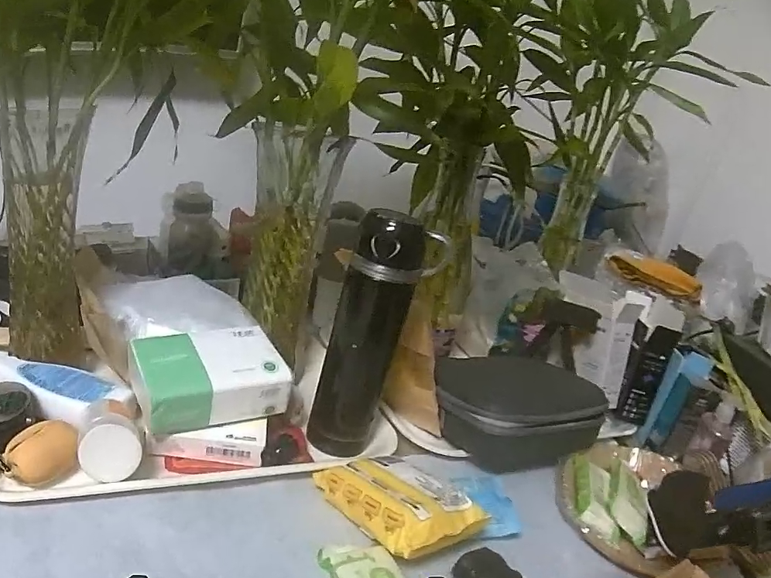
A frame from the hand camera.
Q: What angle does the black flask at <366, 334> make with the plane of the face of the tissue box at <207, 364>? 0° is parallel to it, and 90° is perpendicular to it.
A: 80 degrees.
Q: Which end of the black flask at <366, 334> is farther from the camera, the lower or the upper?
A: The lower end.
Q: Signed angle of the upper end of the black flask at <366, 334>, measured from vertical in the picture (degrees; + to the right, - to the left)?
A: 15
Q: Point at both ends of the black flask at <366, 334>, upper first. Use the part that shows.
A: <398, 211> and <332, 457>
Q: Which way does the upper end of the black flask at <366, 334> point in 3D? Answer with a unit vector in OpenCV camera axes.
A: [0.25, -0.92, -0.30]
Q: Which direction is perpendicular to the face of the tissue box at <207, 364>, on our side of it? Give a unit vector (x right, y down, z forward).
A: [0.27, -0.84, -0.47]
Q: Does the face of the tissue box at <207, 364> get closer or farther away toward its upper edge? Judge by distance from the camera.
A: Farther away.
